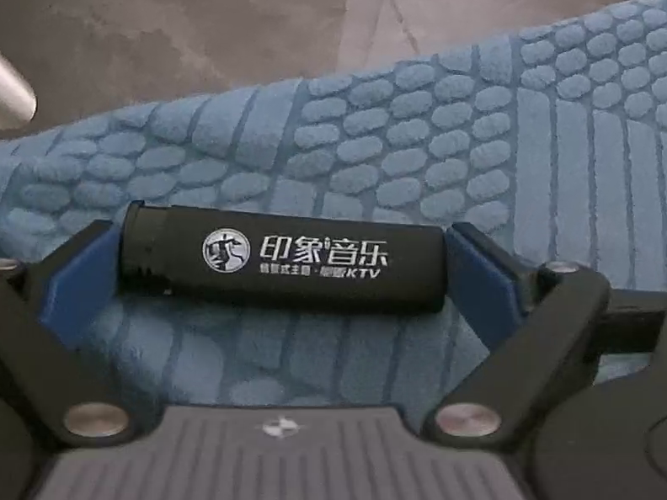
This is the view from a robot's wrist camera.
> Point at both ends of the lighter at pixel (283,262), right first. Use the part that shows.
(449,273) and (118,242)
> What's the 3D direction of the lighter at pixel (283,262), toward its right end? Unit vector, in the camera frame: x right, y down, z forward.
[0.99, 0.08, 0.12]
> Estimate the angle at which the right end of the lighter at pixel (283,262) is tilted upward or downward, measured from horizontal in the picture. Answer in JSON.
{"direction": "down", "degrees": 5}
